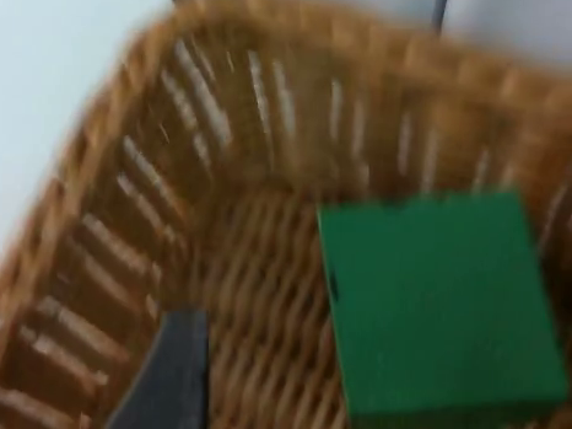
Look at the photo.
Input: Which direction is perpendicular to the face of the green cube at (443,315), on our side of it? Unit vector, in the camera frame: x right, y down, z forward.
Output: [-0.09, -0.34, -0.94]
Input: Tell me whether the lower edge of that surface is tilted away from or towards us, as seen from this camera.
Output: towards us
